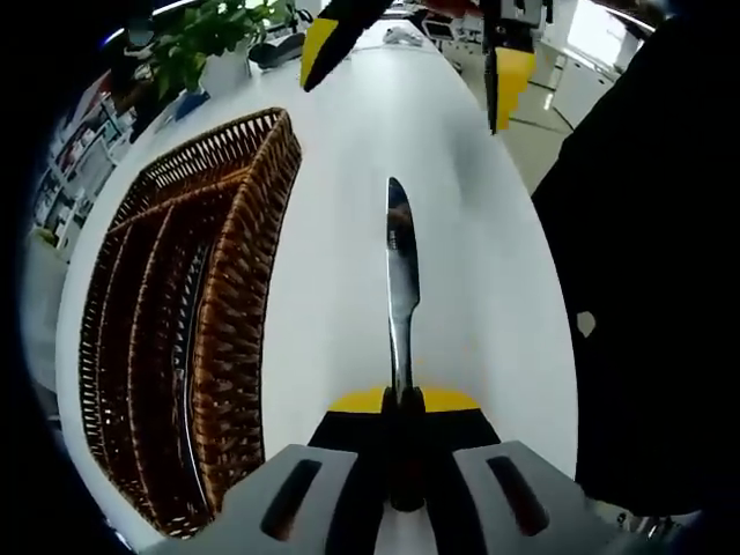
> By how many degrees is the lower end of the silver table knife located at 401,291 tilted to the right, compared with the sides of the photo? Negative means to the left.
1
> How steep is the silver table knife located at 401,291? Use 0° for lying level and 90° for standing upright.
1°
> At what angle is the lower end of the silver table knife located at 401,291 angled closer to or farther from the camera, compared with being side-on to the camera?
25° closer
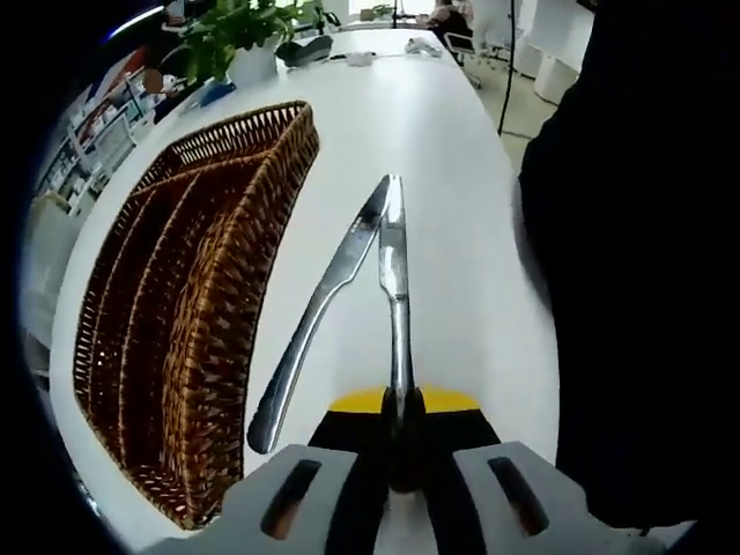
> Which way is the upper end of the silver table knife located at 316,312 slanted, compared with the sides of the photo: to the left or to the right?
right
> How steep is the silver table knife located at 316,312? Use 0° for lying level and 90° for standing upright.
0°
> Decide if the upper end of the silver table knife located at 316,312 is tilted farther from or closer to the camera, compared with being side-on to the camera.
farther
